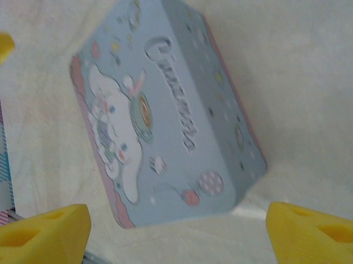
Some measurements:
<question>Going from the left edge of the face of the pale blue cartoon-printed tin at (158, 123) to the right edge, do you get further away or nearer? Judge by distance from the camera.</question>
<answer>Nearer.</answer>
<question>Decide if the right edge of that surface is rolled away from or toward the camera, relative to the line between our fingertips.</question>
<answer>Toward.</answer>
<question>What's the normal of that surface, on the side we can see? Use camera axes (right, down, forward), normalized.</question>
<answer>[-0.60, 0.09, -0.80]</answer>
